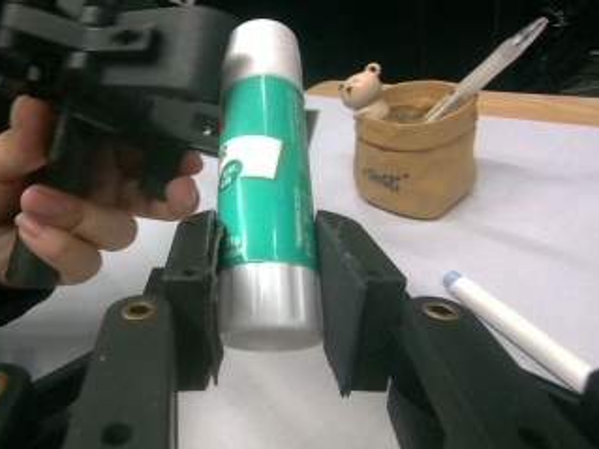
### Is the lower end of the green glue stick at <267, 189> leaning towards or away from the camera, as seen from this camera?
towards

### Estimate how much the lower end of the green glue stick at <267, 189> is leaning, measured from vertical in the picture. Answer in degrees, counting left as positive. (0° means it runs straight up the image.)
-1

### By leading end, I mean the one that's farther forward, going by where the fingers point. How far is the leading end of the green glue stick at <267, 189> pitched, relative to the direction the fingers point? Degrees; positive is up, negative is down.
44

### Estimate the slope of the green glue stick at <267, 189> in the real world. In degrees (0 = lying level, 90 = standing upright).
26 degrees

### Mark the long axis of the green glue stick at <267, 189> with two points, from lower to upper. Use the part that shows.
<271, 350> and <262, 18>

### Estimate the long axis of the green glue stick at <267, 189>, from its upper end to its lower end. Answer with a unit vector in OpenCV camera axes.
(0.06, 0.88, -0.46)

